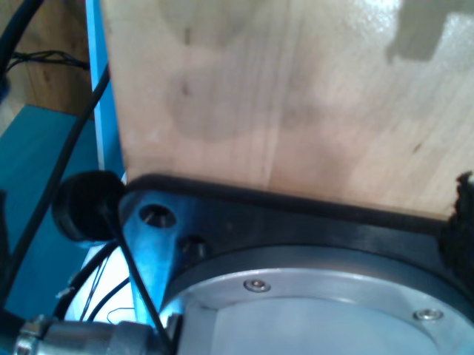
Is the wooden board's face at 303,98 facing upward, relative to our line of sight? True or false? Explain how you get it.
Normal (right, down, forward): [-0.14, 0.70, -0.70]
Result: False.
